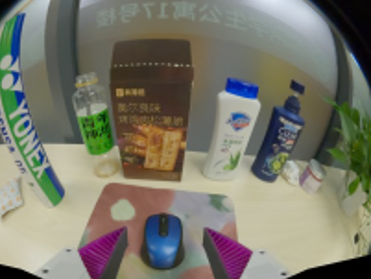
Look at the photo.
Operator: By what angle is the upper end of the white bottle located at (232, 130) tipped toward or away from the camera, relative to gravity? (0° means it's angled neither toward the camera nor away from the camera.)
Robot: 2° away from the camera
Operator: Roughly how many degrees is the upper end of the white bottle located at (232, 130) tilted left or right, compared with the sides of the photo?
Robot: 15° right
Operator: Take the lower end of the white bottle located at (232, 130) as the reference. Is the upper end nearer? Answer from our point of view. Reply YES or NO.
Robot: YES
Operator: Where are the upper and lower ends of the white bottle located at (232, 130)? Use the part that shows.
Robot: (243, 80) and (216, 180)
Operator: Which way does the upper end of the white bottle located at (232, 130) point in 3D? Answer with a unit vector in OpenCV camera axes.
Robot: x=0.11, y=-0.86, z=-0.50
